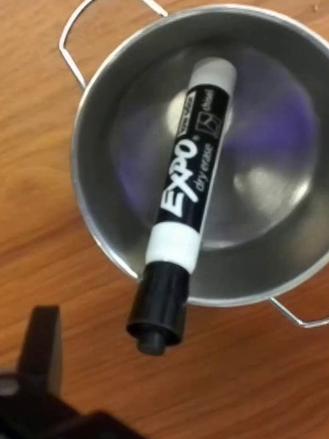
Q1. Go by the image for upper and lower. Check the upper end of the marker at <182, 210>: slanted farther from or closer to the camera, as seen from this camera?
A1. farther

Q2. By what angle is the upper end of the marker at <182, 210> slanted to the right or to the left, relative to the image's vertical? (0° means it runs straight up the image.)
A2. 12° right

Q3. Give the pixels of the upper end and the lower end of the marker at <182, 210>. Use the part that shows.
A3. <215, 57> and <150, 354>

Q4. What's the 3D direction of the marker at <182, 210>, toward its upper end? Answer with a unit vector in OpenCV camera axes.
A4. [0.19, -0.82, 0.54]

